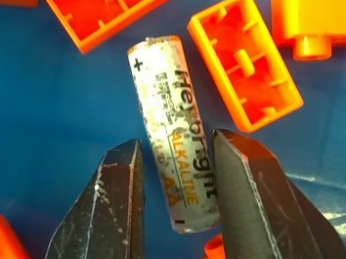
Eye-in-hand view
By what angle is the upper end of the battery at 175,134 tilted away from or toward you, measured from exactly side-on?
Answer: toward by 3 degrees
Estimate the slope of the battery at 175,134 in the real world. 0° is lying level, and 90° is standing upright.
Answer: 0 degrees
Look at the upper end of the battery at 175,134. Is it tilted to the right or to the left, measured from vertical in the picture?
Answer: left
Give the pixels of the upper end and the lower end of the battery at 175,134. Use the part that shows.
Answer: 154,36 and 196,232
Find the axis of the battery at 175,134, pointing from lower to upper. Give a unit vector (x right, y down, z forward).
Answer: [-0.21, -0.98, -0.03]
